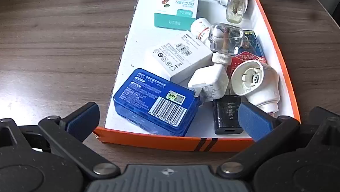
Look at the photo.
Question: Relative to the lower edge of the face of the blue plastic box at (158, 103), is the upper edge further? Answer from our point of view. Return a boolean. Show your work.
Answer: Normal (right, down, forward): x=0.05, y=-0.51, z=-0.86
Result: true

